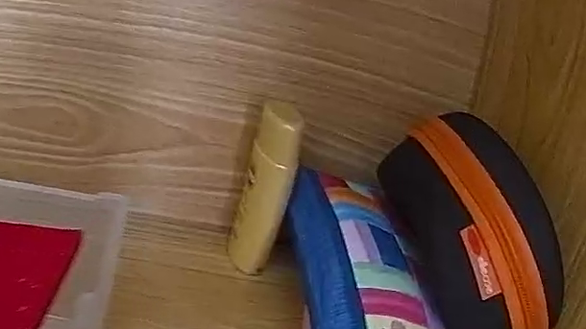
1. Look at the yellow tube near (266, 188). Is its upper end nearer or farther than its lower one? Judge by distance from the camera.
nearer
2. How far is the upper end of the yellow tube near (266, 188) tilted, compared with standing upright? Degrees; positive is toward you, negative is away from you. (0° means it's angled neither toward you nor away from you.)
0
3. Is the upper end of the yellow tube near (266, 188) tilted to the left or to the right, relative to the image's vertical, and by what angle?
15 degrees right
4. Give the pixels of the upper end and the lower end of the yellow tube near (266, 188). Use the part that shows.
(286, 103) and (240, 272)
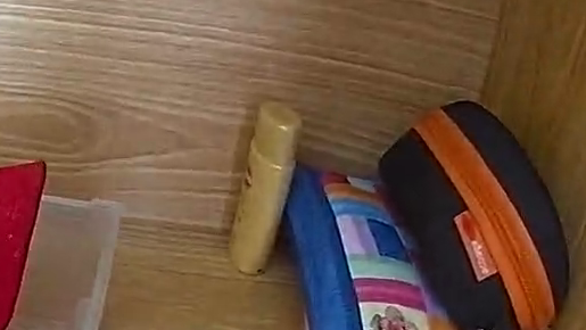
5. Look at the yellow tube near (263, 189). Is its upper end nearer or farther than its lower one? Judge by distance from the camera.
nearer
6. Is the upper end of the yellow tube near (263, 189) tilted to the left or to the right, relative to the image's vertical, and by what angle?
12 degrees right
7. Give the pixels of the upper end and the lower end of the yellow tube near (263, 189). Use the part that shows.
(280, 102) and (244, 276)
